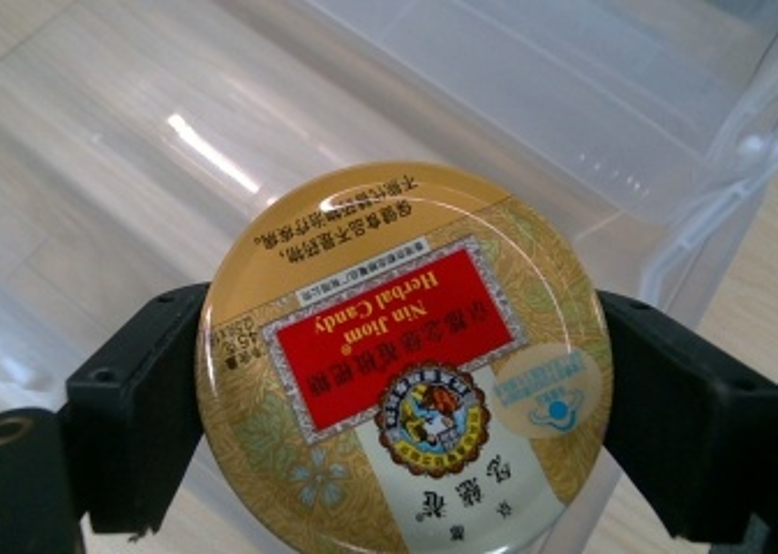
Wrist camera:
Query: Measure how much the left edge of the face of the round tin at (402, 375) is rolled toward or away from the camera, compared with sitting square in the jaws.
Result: 0 degrees
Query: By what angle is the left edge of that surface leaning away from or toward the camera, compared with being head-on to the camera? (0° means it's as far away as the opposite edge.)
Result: 7 degrees toward
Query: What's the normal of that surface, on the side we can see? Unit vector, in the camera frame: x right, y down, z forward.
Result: [0.10, -0.20, -0.98]
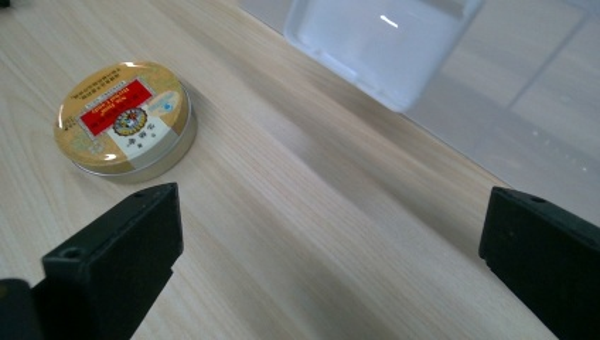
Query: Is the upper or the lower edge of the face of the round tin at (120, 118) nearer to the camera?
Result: Lower
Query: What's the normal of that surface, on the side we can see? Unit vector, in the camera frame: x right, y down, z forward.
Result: [-0.06, -0.44, -0.90]
